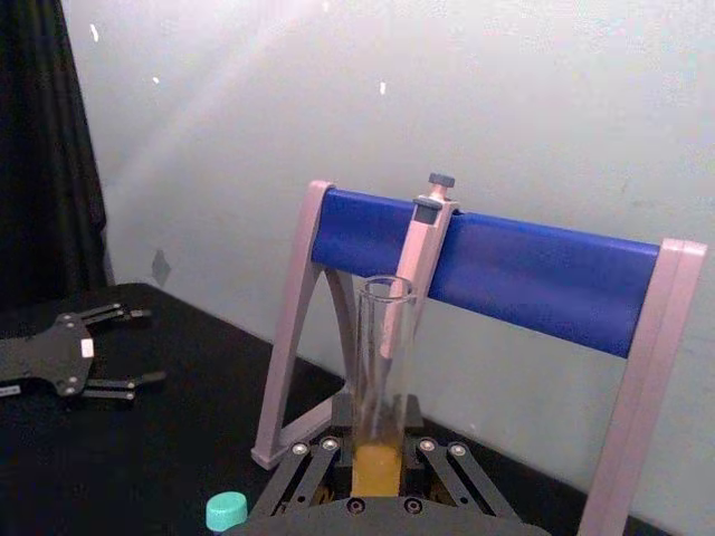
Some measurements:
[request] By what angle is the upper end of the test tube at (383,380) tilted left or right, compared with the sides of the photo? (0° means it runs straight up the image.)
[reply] 4 degrees right
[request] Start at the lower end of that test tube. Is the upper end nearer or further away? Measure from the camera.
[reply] nearer
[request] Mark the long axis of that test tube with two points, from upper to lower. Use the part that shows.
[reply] (390,276) and (374,497)
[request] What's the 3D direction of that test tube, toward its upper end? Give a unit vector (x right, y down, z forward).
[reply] [0.04, -0.94, -0.33]
